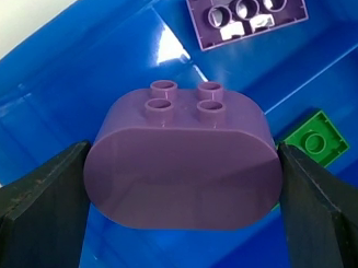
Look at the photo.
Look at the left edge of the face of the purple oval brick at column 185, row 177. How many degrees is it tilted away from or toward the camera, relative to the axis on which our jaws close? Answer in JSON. {"direction": "none", "degrees": 0}
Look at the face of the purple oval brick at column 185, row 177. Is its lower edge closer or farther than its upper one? Farther
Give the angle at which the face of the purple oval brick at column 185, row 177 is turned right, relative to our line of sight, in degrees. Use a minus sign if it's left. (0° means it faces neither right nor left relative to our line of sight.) -3
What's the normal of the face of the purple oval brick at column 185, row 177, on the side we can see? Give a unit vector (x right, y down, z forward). [-0.06, 0.44, -0.90]
